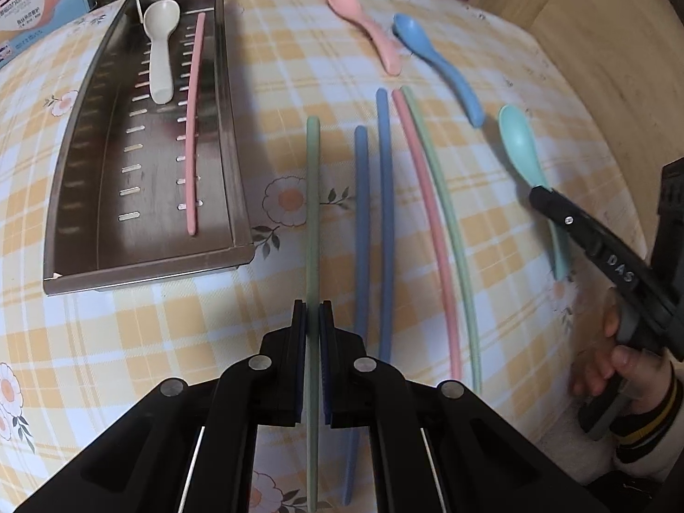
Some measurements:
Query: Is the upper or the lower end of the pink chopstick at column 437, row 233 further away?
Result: the upper end
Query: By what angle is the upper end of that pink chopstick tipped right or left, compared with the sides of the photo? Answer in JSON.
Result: {"direction": "left", "degrees": 12}
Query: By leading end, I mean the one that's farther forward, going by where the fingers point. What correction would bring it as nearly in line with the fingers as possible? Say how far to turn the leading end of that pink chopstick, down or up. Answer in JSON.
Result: {"turn": "down", "degrees": 57}
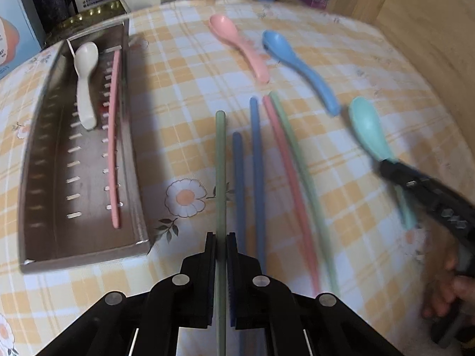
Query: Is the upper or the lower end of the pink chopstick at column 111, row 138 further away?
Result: the upper end
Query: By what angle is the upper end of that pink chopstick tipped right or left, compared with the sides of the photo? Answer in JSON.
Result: {"direction": "none", "degrees": 0}
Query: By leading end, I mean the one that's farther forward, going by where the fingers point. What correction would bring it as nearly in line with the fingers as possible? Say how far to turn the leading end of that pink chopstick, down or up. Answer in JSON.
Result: {"turn": "down", "degrees": 52}
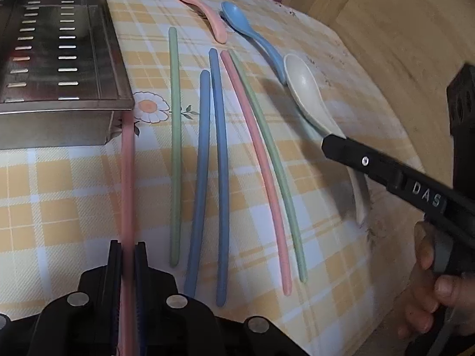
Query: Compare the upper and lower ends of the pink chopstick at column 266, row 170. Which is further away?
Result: the upper end
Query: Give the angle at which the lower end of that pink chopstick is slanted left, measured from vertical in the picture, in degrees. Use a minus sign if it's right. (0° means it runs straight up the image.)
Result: -15
